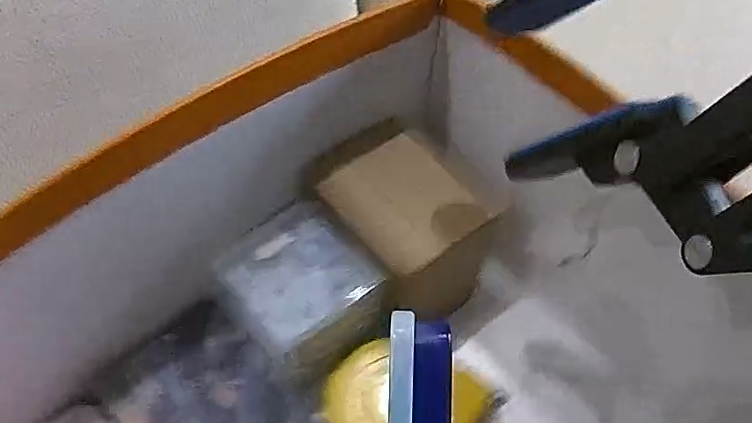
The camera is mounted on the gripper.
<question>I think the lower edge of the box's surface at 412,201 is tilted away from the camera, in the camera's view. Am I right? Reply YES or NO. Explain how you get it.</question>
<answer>Normal (right, down, forward): (0.11, -0.61, -0.79)
Result: NO</answer>
